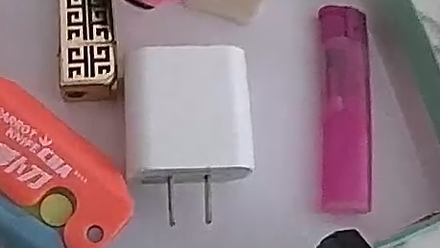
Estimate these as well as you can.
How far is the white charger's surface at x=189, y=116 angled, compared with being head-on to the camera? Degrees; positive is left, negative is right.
-9
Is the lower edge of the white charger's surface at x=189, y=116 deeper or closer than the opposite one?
Closer.
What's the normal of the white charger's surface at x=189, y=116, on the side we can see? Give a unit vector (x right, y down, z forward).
[0.19, -0.27, -0.94]
